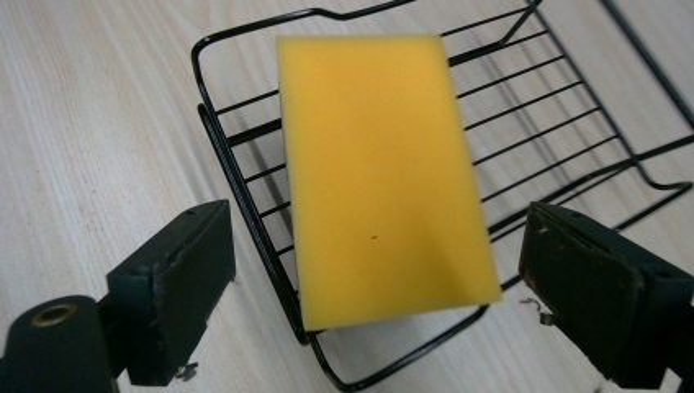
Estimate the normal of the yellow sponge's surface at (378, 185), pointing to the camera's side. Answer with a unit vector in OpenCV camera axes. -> (0.12, -0.28, -0.95)
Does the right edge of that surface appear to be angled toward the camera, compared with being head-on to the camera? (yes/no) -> no
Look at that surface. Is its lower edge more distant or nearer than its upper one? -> nearer
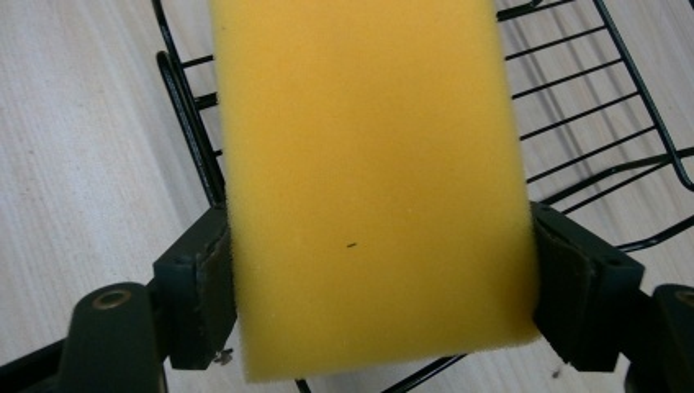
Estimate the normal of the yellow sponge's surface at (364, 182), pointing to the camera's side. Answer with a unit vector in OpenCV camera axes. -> (0.05, -0.06, -1.00)
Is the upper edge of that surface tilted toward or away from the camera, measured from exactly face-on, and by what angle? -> away by 6 degrees
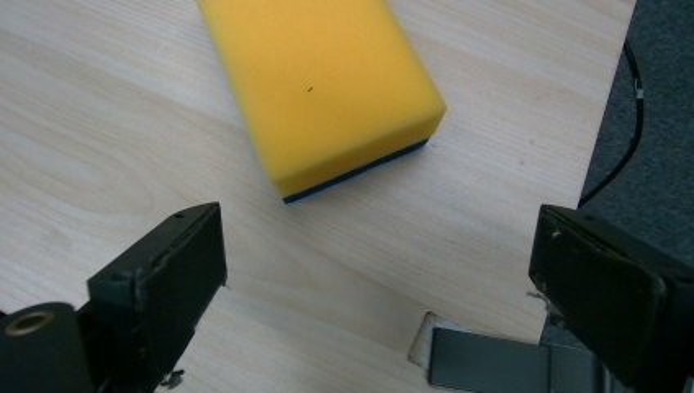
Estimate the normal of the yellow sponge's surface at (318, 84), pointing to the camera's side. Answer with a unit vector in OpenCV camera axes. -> (0.00, -0.26, -0.96)
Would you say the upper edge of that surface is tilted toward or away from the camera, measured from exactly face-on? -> away
